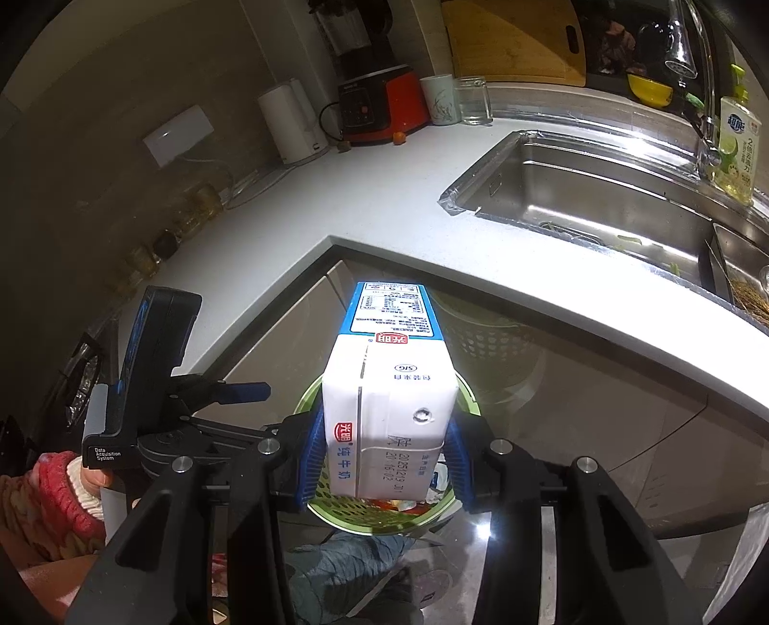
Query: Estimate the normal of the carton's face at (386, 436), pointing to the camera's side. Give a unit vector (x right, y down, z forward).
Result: (-0.02, 0.38, -0.93)
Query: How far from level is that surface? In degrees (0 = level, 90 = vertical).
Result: 65 degrees
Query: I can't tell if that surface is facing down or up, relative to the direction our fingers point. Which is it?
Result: down
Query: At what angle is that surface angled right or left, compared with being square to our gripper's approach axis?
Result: 2 degrees left
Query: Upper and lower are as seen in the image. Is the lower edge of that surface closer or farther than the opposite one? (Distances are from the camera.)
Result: farther
